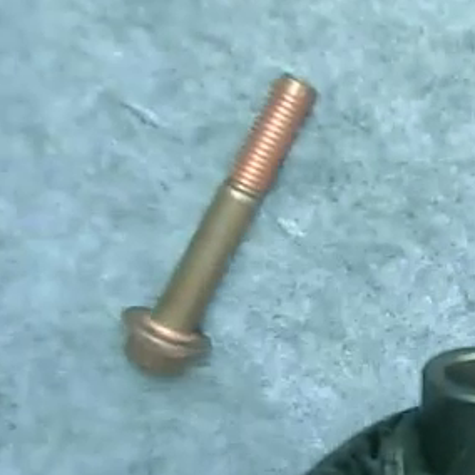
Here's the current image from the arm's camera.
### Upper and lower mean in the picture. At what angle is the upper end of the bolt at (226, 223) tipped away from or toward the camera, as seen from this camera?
12 degrees toward

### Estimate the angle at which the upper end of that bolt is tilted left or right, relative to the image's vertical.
28 degrees right

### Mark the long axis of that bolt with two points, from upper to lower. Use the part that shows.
(302, 80) and (147, 372)

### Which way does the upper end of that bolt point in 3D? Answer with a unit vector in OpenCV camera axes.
[0.45, -0.87, -0.20]

